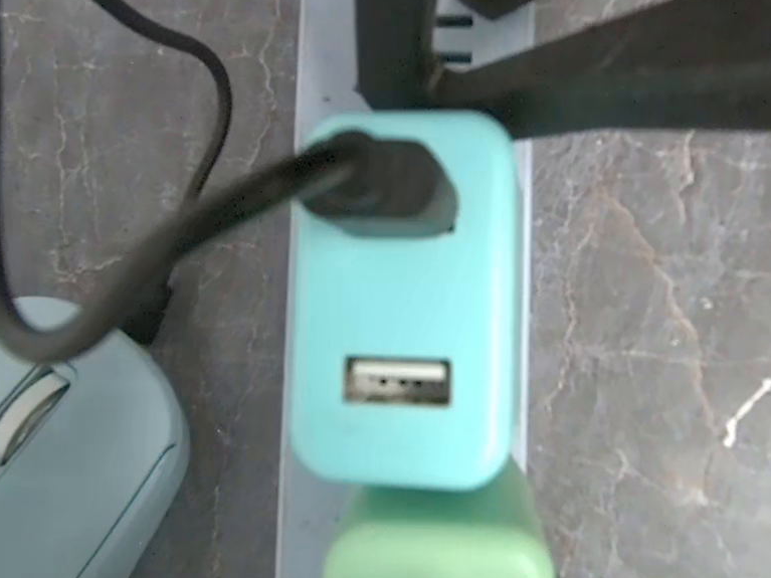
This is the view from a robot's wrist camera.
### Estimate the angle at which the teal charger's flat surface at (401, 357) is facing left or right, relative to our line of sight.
11° left

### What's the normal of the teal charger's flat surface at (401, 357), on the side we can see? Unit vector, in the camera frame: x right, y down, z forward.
x=-0.21, y=0.00, z=-0.98

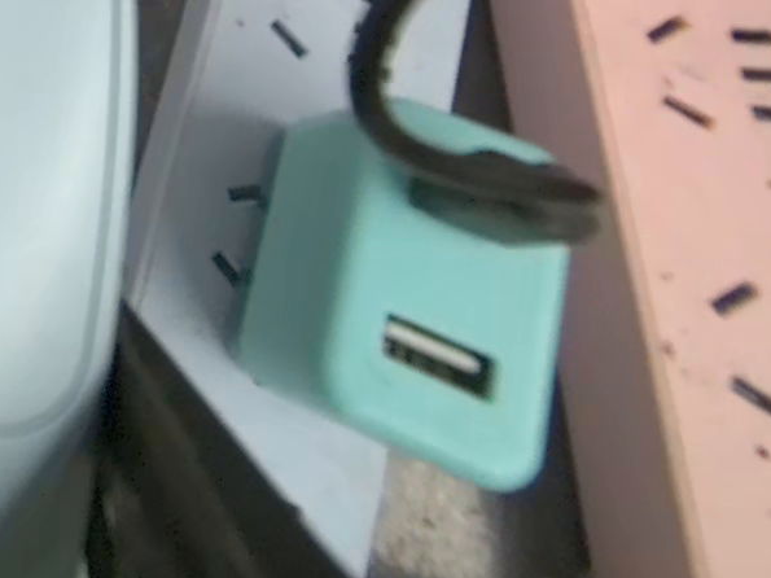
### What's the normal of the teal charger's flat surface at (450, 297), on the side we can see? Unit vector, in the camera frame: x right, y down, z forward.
x=0.34, y=0.04, z=-0.94

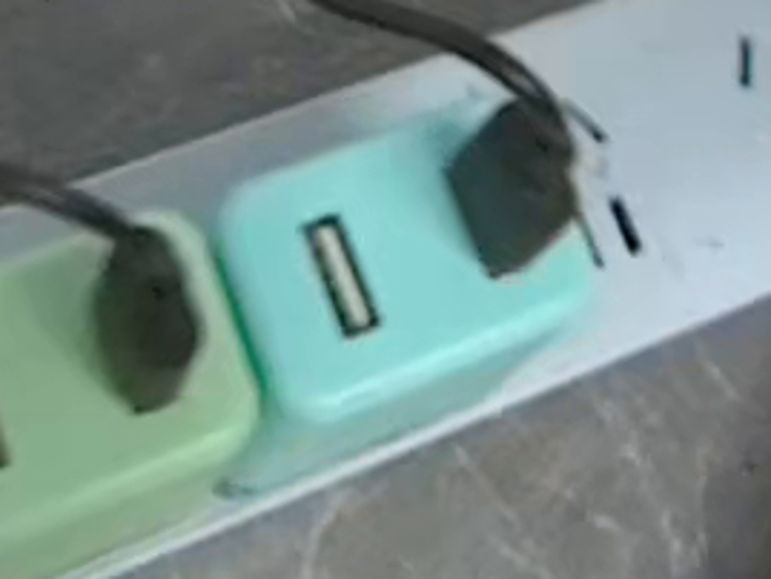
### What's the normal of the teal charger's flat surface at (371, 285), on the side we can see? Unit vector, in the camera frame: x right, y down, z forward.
x=0.25, y=-0.25, z=-0.94

